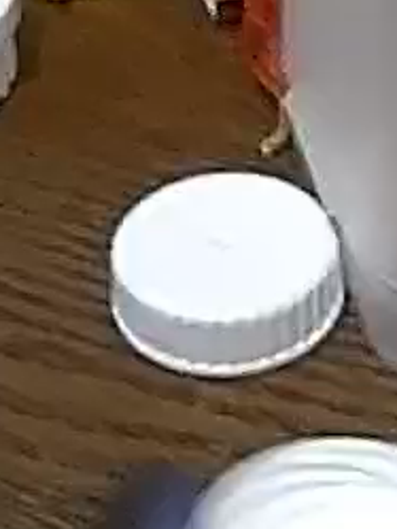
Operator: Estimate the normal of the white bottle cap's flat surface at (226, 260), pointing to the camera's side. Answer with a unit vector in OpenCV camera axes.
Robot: [-0.14, -0.70, -0.70]
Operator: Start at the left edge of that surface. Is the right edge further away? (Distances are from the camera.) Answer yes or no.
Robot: No.
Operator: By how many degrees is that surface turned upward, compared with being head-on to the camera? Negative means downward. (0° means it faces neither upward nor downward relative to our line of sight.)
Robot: 45
